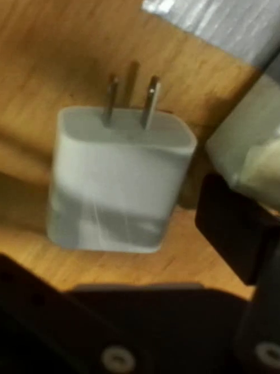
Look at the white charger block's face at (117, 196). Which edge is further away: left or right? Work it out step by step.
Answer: Normal (right, down, forward): [0.20, 0.52, -0.83]
Result: Right.
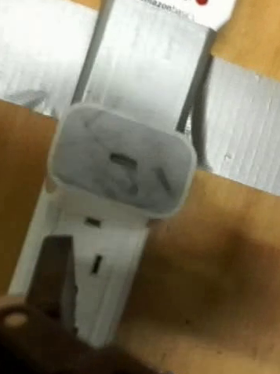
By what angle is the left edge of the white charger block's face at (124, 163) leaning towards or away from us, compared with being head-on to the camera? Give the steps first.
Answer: Normal (right, down, forward): [0.10, -0.03, -0.99]
Result: Towards by 4 degrees.
